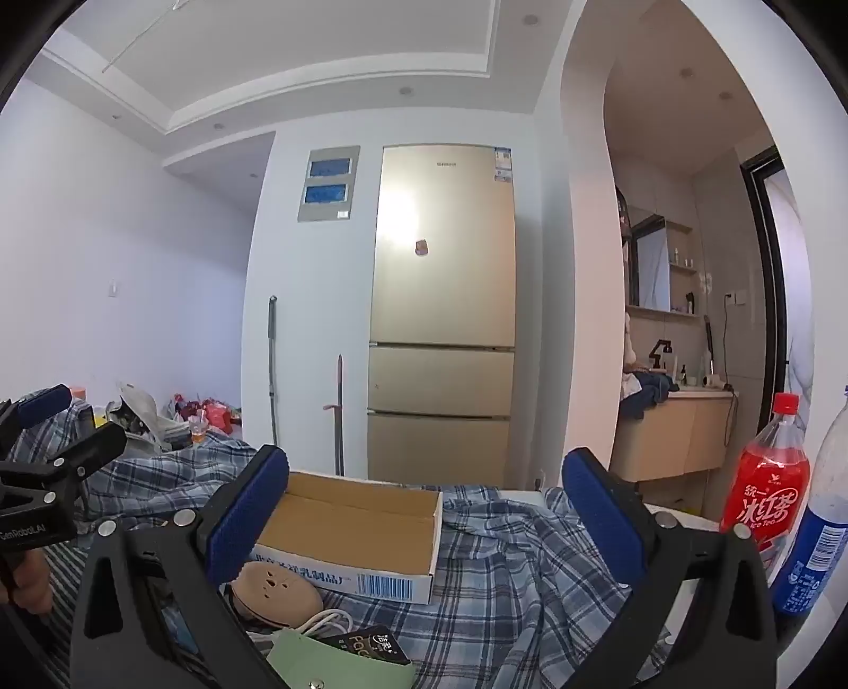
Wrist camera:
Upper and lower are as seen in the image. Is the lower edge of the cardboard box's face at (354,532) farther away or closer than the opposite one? Closer
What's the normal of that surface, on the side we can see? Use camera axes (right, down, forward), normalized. [0.06, -1.00, -0.02]
